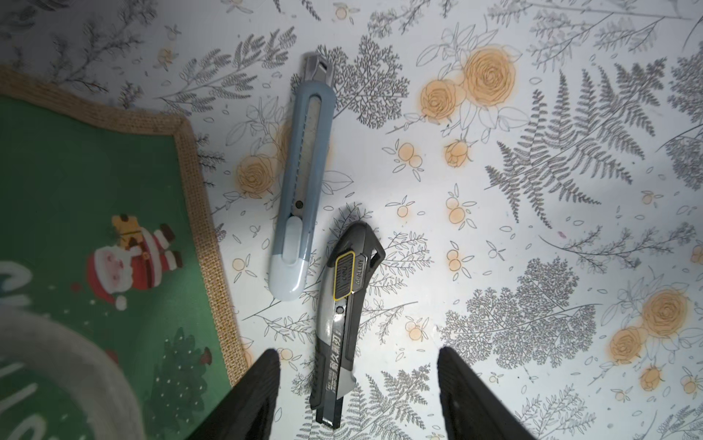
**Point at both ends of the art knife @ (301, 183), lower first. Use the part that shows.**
(281, 300) and (323, 56)

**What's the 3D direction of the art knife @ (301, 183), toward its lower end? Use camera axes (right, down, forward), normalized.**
[-0.19, 0.98, 0.06]

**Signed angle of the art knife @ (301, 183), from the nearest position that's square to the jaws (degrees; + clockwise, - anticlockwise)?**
12

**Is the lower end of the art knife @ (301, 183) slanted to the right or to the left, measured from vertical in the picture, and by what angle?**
To the left by 10 degrees.

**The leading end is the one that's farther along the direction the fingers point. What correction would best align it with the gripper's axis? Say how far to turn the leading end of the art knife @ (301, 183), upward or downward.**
Turn it downward by 66 degrees.

